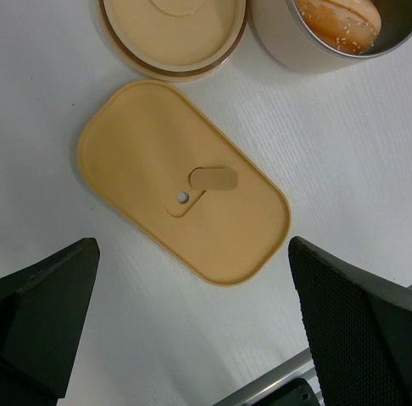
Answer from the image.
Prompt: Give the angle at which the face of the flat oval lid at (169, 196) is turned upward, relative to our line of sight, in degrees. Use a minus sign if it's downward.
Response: -9

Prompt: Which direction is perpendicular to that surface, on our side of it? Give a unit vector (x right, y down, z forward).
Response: [0.22, 0.17, -0.96]

